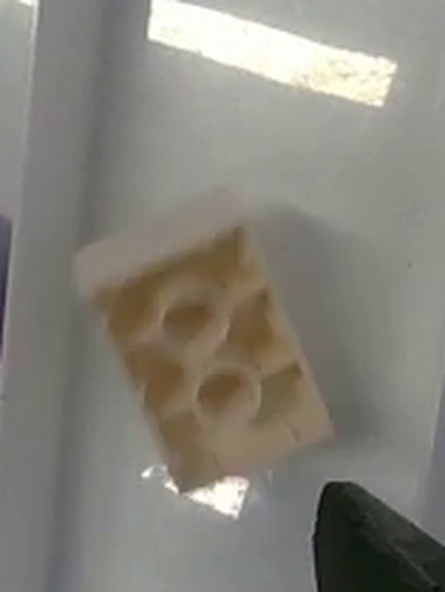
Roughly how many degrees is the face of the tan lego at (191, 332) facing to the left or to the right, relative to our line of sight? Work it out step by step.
Normal (right, down, forward): (-0.22, 0.09, -0.97)
Result: left by 14 degrees
